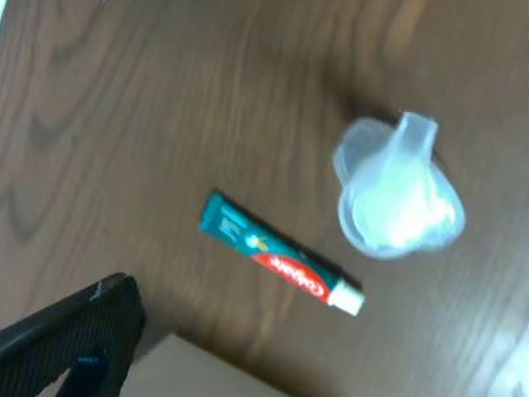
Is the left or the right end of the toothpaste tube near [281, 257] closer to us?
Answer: Right
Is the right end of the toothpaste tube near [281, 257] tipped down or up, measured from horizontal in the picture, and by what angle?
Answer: 32° down
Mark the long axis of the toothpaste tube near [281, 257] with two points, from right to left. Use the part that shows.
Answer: [360, 307] and [202, 208]
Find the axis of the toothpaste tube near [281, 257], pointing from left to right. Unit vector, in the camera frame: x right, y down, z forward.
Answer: (0.81, 0.49, -0.31)
